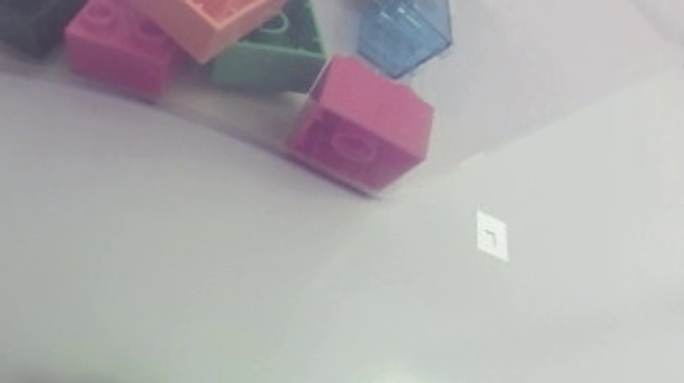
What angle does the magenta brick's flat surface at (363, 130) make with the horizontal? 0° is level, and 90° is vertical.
87°.
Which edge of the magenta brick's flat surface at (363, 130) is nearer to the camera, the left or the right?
Right.
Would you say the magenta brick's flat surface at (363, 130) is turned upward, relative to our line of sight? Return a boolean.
False
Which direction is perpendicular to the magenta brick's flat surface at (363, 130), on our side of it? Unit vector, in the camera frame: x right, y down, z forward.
(-0.21, 0.85, -0.49)
